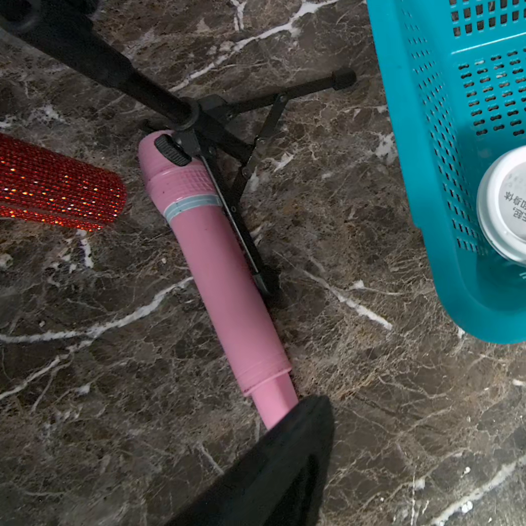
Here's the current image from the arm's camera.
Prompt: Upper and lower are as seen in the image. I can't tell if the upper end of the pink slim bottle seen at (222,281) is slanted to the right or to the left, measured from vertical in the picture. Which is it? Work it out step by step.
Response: Ends: upper (156,132); lower (284,419)
Result: Left.

